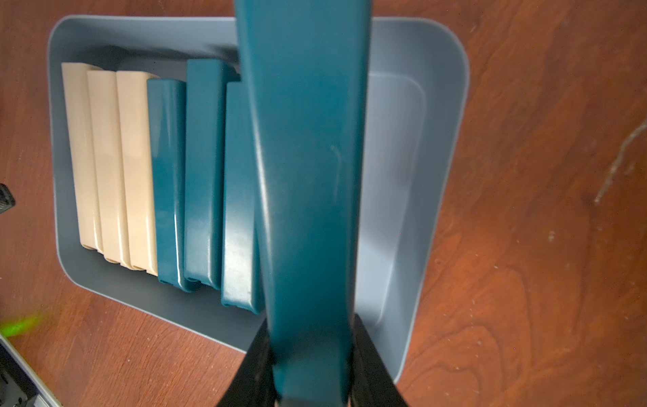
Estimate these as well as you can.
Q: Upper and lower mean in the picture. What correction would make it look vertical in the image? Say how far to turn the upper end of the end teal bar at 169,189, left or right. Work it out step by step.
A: Ends: upper 167,78; lower 171,295
Result: turn it 1° right
